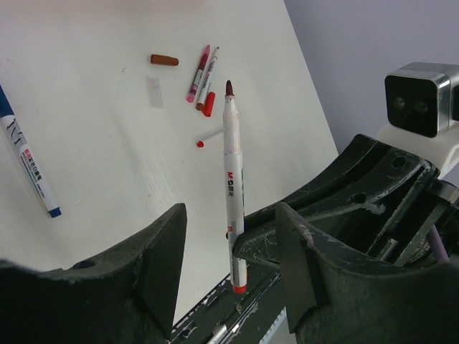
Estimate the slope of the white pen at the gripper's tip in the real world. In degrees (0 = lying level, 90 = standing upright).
25 degrees
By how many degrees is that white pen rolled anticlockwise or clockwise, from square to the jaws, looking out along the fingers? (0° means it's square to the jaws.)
anticlockwise by 2 degrees
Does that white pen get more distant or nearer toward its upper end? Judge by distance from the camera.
nearer
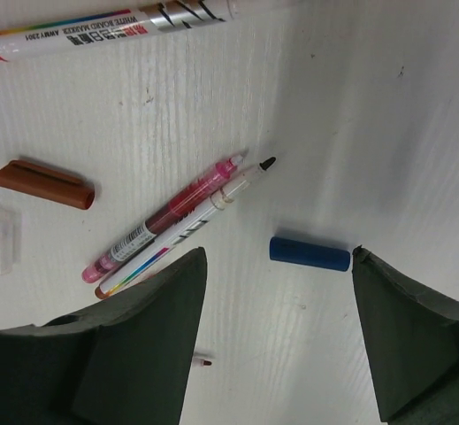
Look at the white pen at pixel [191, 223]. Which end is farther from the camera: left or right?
left
